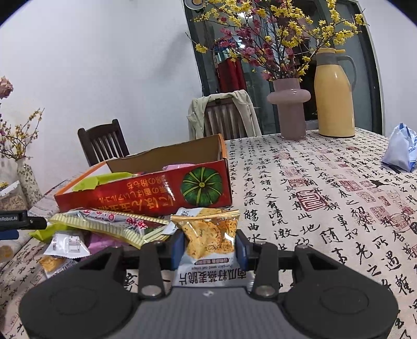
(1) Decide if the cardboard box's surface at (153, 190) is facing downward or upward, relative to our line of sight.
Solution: Down
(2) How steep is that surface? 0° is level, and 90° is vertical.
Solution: 88°
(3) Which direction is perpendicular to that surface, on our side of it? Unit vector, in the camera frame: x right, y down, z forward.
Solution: (-0.01, 0.35, -0.94)
